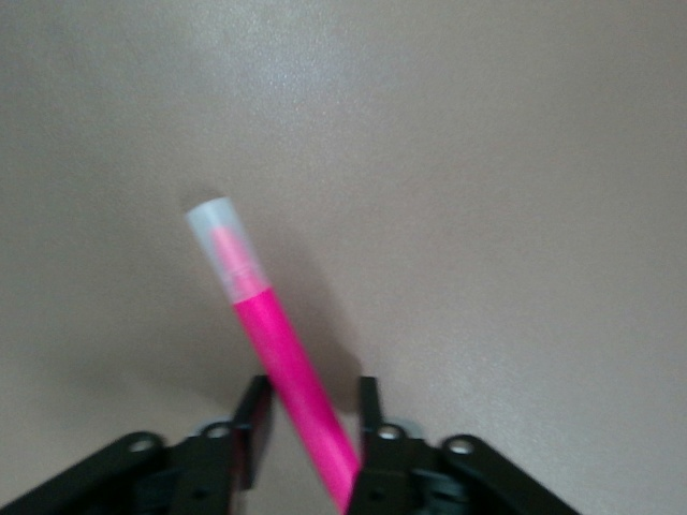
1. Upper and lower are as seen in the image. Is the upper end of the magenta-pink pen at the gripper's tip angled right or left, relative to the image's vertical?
left
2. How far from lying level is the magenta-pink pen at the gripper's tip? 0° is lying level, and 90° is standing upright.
7 degrees
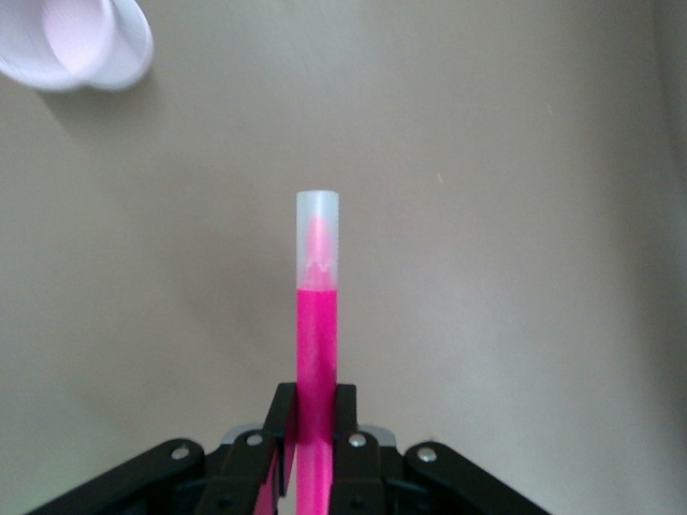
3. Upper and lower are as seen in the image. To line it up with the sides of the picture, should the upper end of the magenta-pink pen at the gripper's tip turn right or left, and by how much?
turn it left by 1 degree
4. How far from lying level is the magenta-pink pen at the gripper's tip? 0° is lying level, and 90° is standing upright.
26 degrees
